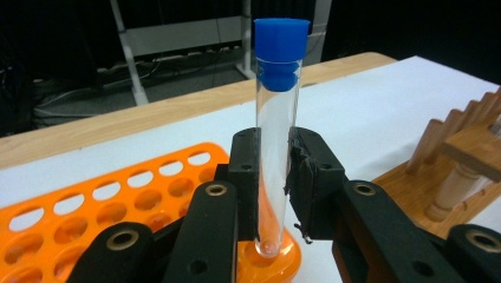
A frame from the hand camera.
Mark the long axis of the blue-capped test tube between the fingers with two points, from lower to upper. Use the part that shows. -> (268,256) and (281,19)
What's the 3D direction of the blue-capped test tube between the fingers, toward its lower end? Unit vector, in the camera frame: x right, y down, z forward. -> x=0.00, y=0.85, z=0.53
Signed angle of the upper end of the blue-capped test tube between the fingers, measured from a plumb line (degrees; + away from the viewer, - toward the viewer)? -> 7
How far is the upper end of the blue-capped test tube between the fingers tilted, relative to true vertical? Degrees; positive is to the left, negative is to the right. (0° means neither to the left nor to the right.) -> 2
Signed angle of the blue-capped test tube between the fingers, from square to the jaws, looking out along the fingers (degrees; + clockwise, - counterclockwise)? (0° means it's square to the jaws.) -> 0
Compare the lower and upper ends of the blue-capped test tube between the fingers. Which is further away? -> Lower
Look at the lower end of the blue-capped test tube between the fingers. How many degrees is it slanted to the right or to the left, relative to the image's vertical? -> 3° left
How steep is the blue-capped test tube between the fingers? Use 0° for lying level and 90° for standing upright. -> 83°
